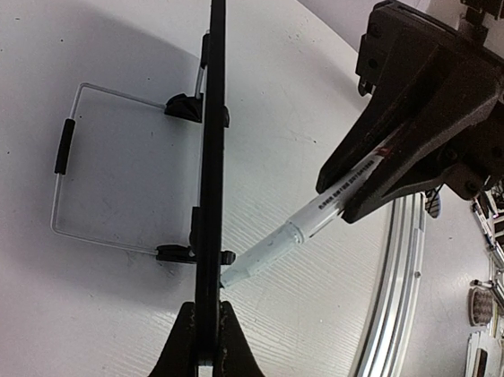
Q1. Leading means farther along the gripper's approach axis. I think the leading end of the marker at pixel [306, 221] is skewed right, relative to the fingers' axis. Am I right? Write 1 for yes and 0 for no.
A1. 1

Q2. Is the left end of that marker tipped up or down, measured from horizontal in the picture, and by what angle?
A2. down by 40 degrees

